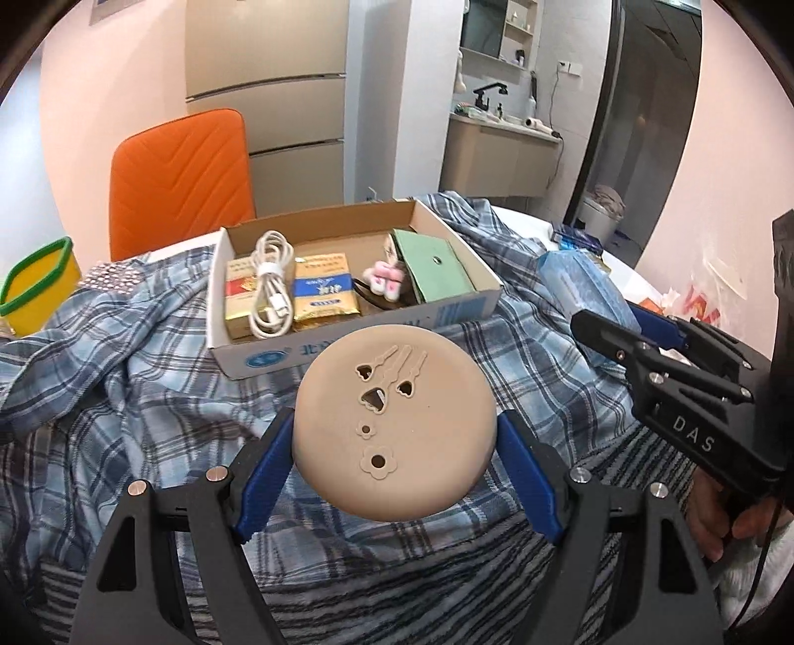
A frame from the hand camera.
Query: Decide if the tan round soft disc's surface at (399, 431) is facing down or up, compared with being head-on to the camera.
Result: Up.
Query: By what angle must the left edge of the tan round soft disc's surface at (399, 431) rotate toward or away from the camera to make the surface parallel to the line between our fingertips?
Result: Turn it away from the camera by 2°.
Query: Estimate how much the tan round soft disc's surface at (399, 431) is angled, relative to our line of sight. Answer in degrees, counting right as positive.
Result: 3
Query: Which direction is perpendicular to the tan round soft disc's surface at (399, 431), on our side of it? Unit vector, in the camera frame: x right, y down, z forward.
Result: [0.05, -0.53, -0.85]
